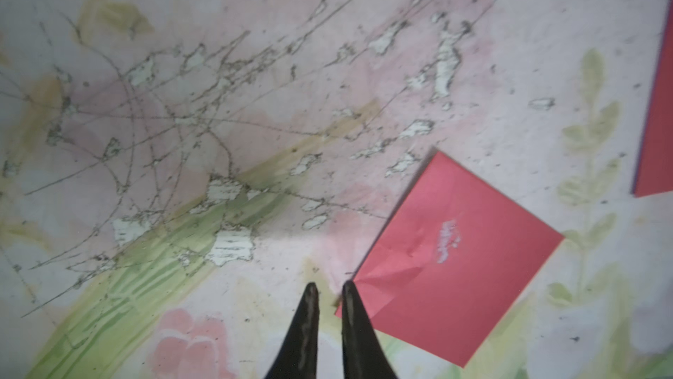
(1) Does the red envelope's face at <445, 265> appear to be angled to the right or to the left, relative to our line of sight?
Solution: right
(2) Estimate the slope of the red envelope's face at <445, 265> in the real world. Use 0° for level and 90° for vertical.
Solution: 0 degrees
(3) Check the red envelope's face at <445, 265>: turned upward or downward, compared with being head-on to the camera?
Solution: down
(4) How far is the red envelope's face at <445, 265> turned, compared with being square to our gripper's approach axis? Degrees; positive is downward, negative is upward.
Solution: -13
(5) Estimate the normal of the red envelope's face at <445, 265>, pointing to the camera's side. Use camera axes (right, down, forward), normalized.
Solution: x=0.11, y=0.34, z=-0.93
